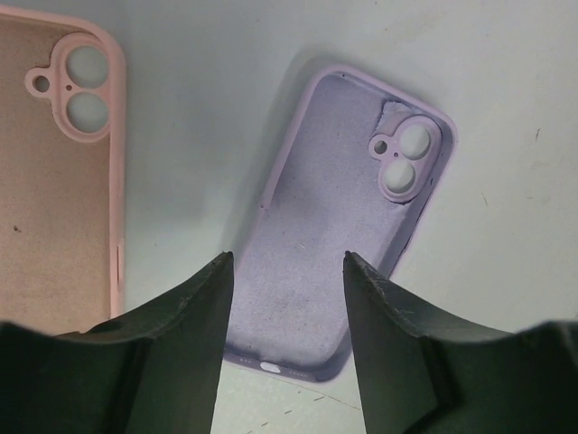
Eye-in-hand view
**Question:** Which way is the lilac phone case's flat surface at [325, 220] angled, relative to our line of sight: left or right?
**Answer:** right

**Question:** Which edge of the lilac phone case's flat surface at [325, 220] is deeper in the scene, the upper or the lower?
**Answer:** the lower edge

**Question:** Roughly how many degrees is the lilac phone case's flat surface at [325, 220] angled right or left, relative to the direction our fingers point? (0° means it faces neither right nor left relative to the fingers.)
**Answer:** 10° right

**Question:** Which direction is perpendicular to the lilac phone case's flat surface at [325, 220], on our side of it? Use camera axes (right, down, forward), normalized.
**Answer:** (0.13, 0.28, -0.95)

